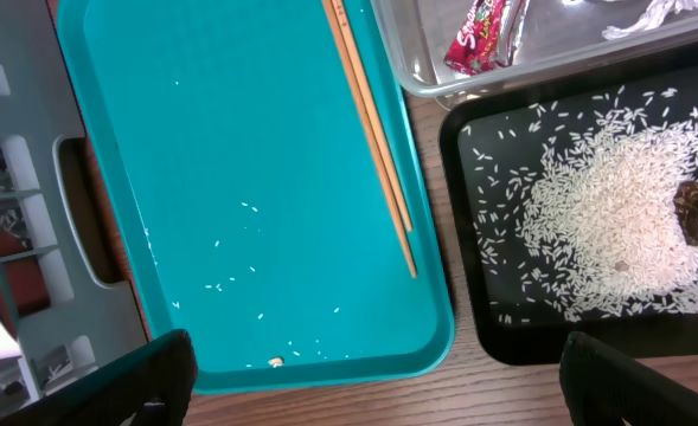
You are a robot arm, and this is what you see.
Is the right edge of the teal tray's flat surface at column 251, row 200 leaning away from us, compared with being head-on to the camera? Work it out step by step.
Normal (right, down, forward): (-0.33, 0.16, -0.93)
Result: No.

